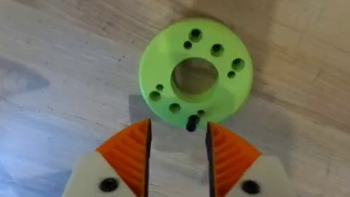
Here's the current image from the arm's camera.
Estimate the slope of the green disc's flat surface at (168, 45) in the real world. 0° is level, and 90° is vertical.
0 degrees.
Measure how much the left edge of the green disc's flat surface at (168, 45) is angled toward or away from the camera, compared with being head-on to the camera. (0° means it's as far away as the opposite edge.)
Away from the camera by 5 degrees.
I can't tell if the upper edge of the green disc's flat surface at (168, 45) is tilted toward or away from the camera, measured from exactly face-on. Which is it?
Toward the camera.
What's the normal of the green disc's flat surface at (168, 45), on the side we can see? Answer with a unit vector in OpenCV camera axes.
x=-0.07, y=0.41, z=-0.91
